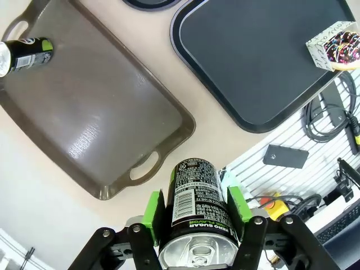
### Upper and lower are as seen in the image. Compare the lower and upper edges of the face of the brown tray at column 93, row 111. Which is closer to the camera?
Upper.

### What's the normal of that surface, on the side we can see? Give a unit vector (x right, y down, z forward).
x=-0.01, y=0.44, z=-0.90

